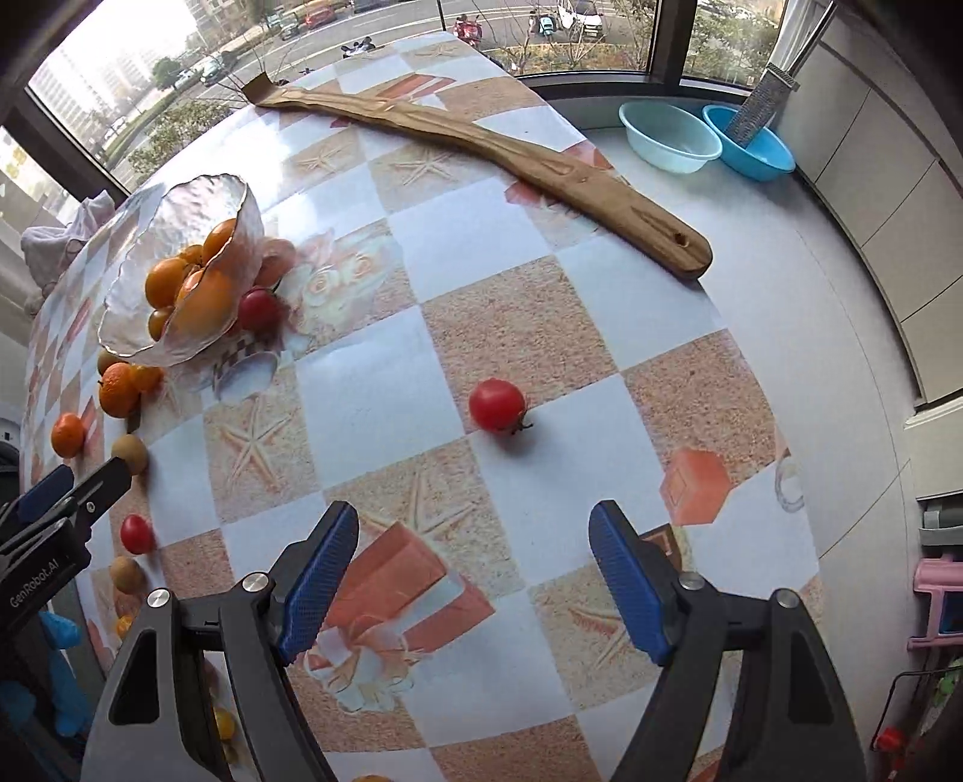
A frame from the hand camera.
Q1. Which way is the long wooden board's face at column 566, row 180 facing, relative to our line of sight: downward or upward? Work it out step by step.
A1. Normal (right, down, forward): (-0.07, -0.30, -0.95)
Result: Up

